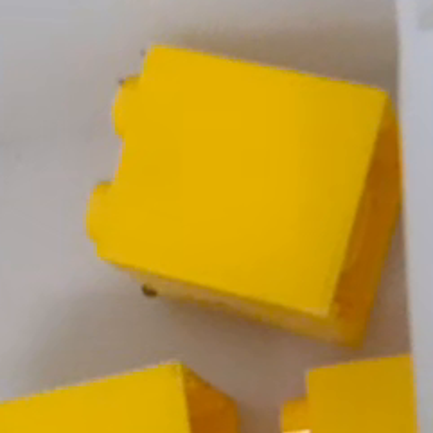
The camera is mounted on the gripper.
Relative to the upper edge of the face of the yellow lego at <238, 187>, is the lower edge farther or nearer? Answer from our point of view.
Nearer.
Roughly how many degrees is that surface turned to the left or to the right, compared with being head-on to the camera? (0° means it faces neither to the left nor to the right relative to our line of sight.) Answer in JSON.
{"direction": "left", "degrees": 16}
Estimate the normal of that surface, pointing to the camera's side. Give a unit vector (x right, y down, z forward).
(-0.29, -0.23, -0.93)
